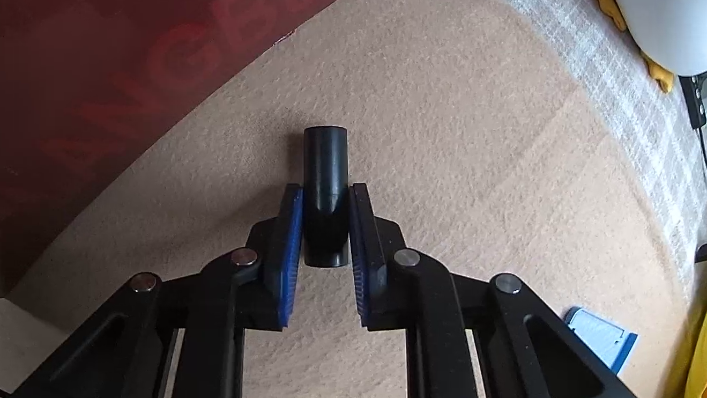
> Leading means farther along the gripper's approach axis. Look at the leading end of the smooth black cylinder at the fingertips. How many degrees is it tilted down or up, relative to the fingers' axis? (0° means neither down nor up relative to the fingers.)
up by 57 degrees
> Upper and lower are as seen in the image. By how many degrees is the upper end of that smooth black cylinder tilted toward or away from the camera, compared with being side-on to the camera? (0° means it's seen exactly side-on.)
away by 3 degrees
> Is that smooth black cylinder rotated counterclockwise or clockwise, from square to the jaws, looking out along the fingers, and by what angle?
counterclockwise by 2 degrees
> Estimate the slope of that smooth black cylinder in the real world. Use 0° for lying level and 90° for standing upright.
1 degree
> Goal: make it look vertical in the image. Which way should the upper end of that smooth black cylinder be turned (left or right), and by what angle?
turn it right by 1 degree
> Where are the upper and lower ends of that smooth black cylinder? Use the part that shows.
x=323, y=125 and x=326, y=267
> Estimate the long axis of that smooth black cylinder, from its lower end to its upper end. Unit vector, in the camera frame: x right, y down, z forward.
(-0.04, -1.00, 0.04)
